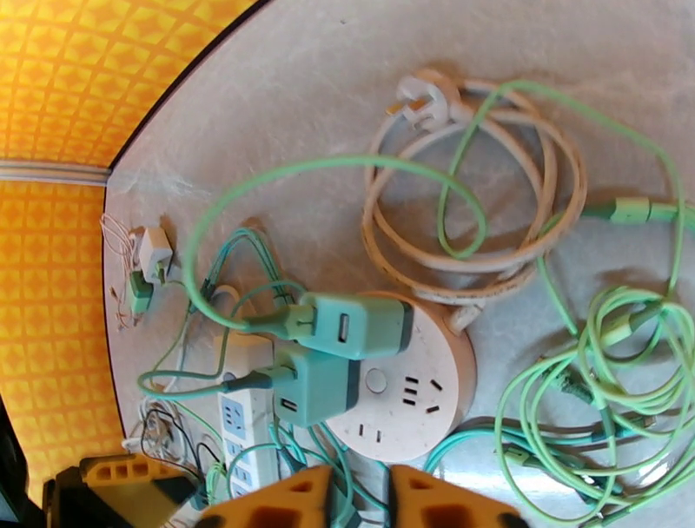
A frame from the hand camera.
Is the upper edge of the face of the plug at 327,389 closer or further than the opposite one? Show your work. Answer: Normal (right, down, forward): (0.73, 0.15, -0.67)
Result: Closer.
